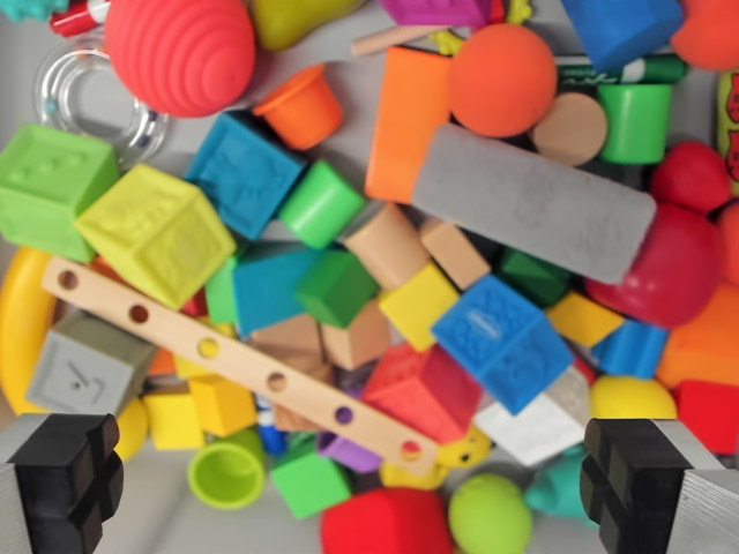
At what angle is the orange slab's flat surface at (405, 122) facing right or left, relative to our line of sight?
2 deg left

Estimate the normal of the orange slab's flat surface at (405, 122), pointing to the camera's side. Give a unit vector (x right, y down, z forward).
x=-0.10, y=0.31, z=-0.95

